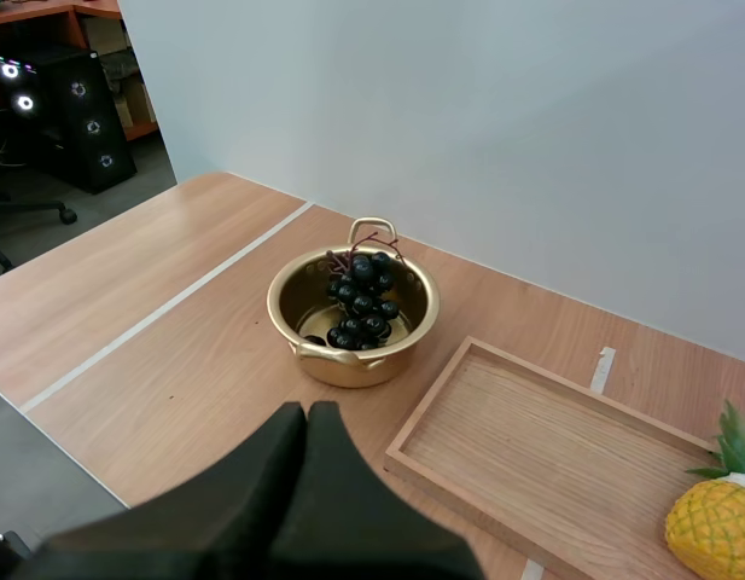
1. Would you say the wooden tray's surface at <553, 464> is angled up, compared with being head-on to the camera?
yes
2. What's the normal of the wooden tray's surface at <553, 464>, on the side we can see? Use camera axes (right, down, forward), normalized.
x=0.02, y=-0.75, z=-0.66
